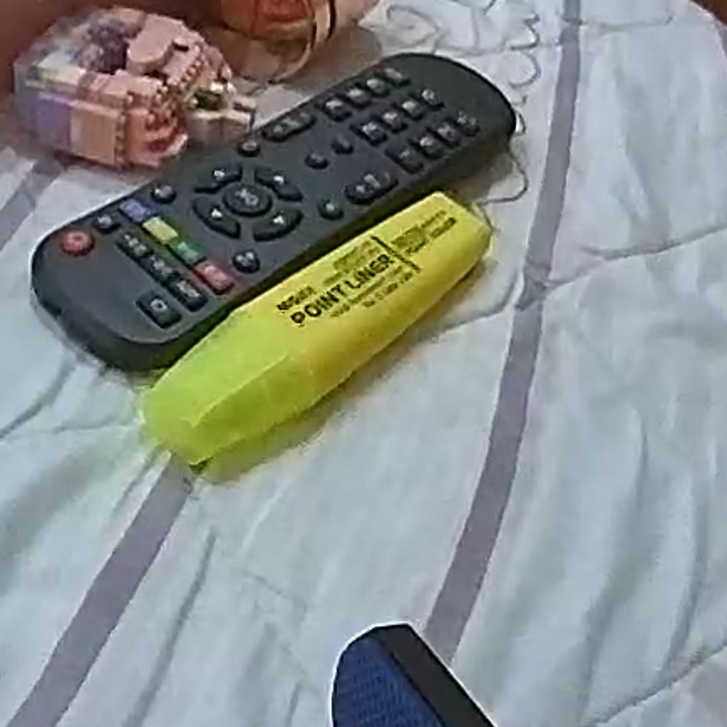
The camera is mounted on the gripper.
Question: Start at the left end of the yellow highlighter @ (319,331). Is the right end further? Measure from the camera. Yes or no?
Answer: Yes

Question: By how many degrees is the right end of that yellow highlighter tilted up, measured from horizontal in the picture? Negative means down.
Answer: 36

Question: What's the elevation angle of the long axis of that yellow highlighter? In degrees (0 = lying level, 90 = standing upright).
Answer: 1°

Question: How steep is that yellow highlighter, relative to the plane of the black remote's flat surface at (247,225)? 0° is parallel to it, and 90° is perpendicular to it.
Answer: 2°

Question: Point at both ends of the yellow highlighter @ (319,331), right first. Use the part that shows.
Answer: (479,210) and (154,448)

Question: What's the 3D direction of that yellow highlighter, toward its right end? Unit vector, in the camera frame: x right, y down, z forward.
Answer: x=0.62, y=-0.47, z=0.62

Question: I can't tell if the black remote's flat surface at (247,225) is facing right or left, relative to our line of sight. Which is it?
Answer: Right

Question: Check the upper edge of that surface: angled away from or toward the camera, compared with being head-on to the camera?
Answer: Away

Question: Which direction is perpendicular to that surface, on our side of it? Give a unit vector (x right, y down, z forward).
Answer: x=0.19, y=-0.64, z=-0.74

